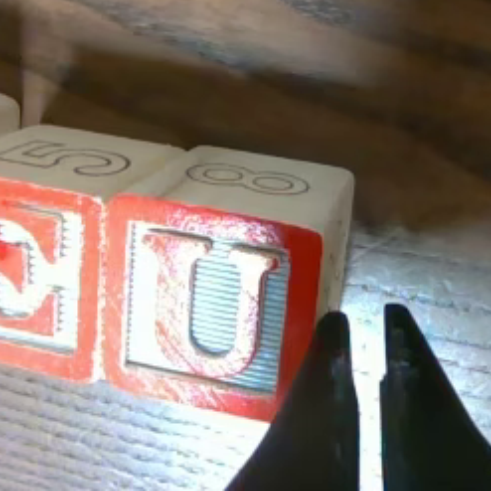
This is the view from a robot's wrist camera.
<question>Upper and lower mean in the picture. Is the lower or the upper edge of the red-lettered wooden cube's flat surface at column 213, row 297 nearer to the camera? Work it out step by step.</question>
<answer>Normal (right, down, forward): (-0.27, 0.30, -0.91)
Result: upper</answer>
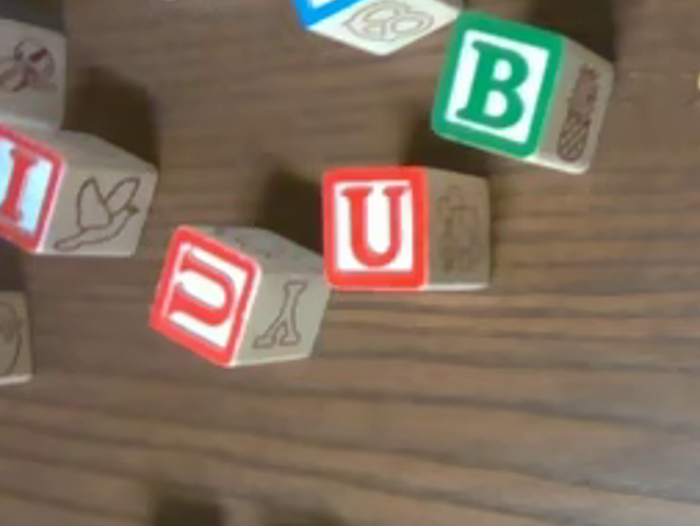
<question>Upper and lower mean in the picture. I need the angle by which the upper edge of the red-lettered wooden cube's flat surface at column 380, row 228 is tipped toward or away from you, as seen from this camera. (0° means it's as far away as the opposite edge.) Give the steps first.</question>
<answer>Normal (right, down, forward): (-0.63, 0.00, -0.77)
Result: 2° away</answer>
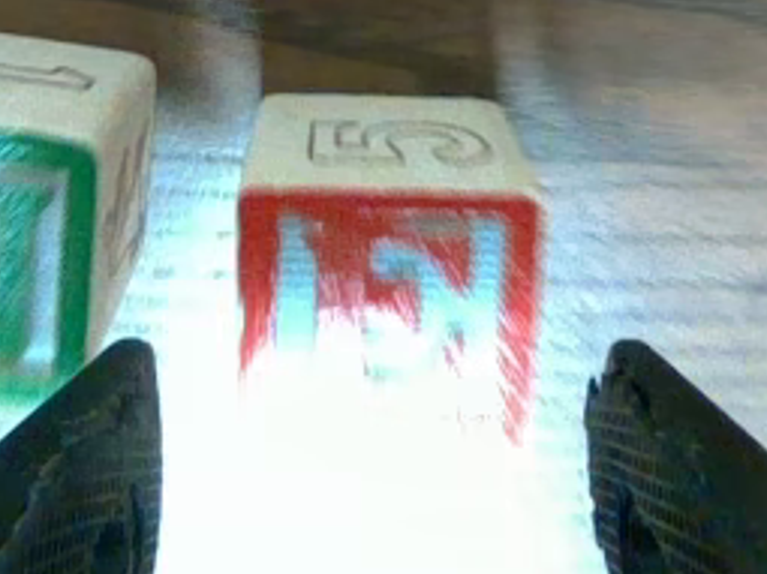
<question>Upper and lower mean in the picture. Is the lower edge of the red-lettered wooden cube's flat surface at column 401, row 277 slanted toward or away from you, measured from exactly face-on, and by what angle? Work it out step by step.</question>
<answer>Normal (right, down, forward): (0.05, 0.48, -0.88)
Result: 28° away</answer>
